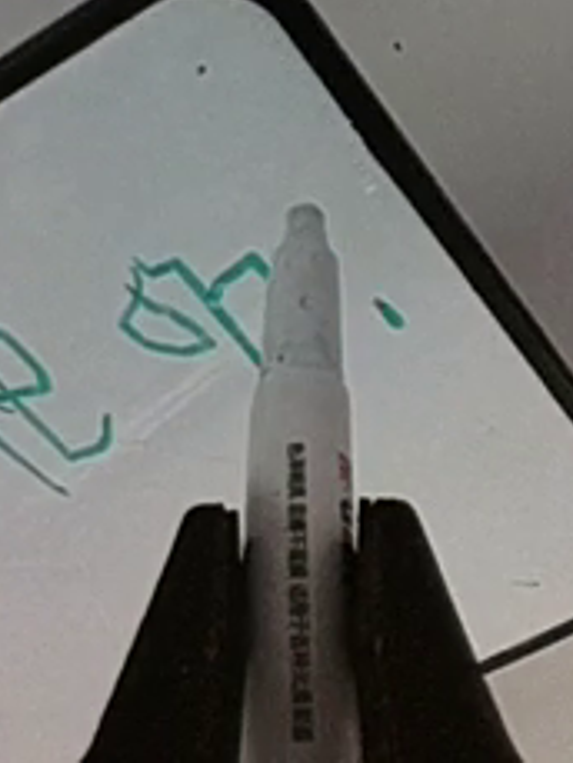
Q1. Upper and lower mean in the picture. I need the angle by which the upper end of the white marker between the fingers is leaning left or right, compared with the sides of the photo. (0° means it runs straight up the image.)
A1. 1 degree right.

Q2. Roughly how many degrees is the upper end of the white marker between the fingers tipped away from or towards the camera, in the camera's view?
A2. 48 degrees away.

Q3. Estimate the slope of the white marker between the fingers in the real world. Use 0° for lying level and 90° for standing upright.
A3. 21 degrees.

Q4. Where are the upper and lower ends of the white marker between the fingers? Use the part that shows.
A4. (305, 204) and (297, 761)

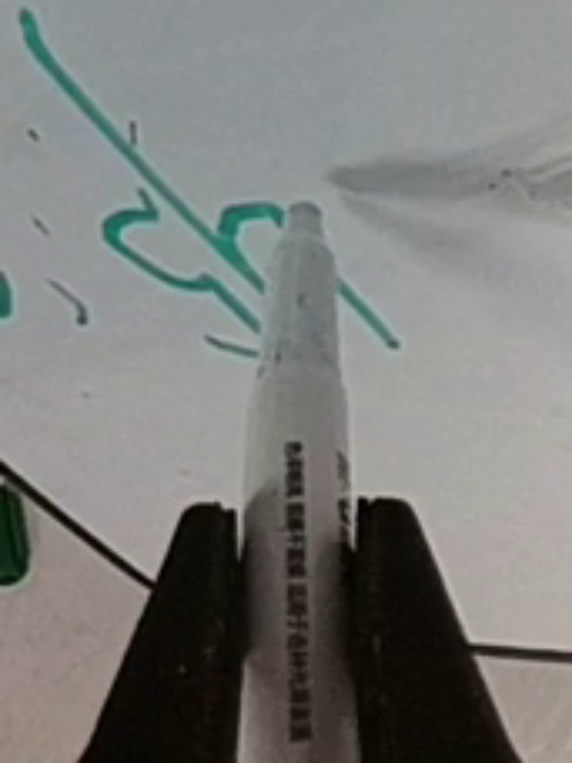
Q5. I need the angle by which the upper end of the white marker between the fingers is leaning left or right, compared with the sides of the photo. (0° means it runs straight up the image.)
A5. 1 degree right.

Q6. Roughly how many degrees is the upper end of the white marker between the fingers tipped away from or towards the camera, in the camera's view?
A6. 55 degrees away.

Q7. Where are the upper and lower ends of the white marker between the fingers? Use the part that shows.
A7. (303, 205) and (297, 762)

